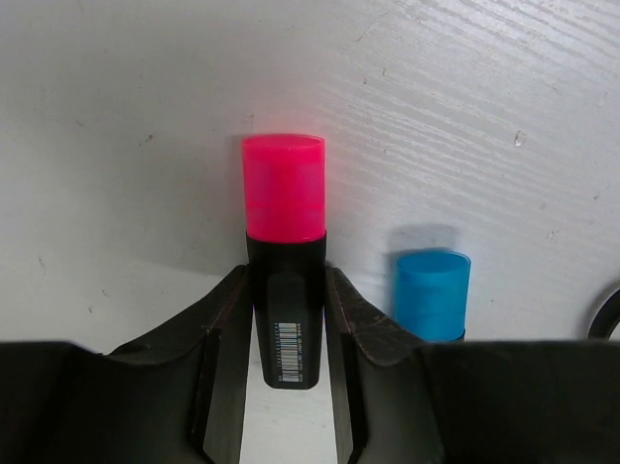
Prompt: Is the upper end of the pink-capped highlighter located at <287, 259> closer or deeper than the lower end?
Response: Closer.

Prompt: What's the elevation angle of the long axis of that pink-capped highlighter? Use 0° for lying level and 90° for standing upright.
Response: 0 deg.

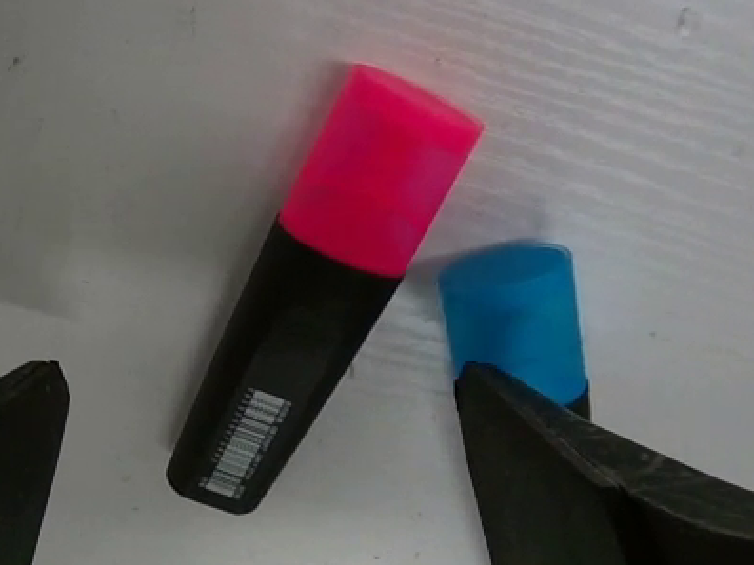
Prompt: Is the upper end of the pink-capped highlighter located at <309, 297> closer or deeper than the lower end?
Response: Closer.

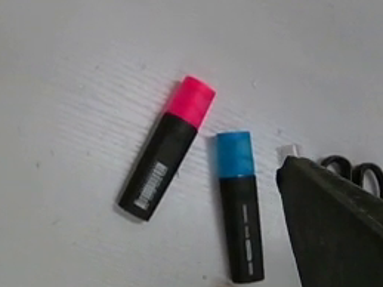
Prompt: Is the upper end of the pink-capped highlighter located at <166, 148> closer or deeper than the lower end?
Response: Deeper.

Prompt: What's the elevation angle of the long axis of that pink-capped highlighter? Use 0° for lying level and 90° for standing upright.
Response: 3 deg.

